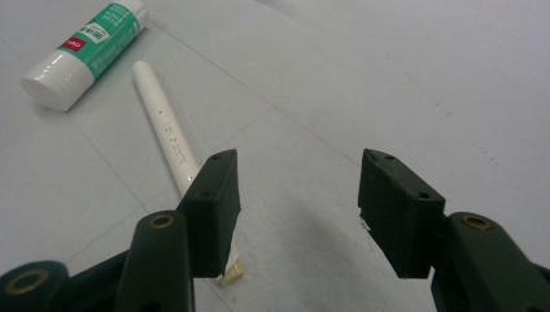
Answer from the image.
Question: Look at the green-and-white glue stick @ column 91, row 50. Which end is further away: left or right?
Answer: right

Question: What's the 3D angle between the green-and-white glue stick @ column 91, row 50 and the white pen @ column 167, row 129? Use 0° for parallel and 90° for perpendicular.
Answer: 45 deg

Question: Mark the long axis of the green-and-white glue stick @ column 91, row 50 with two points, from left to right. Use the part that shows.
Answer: column 34, row 100 and column 143, row 5

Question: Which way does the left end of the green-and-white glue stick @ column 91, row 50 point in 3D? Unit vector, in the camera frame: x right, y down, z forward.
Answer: [-0.27, 0.78, -0.57]

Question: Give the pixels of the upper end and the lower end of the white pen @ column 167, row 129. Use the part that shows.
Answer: column 136, row 61 and column 195, row 189

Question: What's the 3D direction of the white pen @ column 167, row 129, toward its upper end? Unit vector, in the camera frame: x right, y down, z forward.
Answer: [-0.50, -0.71, 0.50]

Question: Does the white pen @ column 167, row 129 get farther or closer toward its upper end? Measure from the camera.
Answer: farther

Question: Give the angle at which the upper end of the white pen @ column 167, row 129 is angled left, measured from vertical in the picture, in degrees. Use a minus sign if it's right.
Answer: 25

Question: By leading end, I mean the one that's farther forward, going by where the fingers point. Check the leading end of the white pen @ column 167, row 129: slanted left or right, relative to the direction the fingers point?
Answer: left

